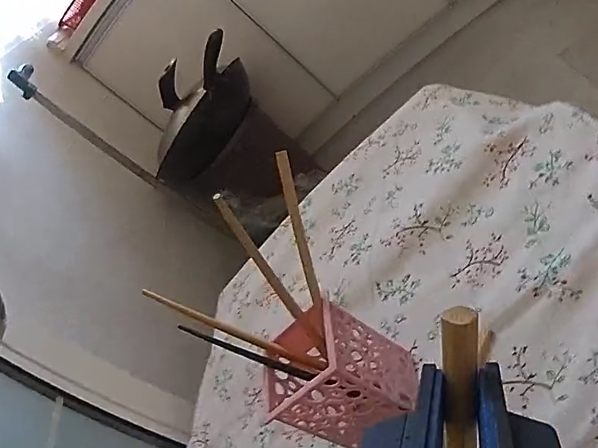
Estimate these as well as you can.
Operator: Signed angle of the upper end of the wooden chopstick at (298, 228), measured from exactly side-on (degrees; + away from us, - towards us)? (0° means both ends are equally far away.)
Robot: -5
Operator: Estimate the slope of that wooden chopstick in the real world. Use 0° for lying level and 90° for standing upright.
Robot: 45°
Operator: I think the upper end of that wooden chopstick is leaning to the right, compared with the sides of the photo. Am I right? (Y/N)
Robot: N
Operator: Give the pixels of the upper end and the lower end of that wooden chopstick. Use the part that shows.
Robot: (280, 150) and (318, 305)
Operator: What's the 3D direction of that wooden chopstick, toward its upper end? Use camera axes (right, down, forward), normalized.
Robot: (-0.24, -0.97, -0.08)
